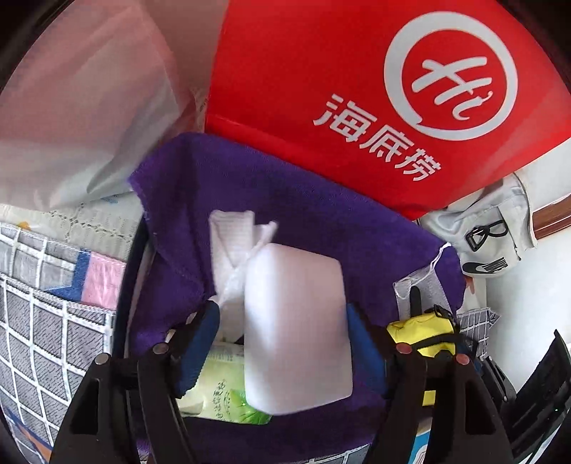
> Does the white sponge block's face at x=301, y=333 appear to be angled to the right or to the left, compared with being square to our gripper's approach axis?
right
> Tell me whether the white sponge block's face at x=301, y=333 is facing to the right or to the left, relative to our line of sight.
right
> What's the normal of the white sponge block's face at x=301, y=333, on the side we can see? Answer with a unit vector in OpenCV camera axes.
x=0.44, y=-0.39, z=-0.81
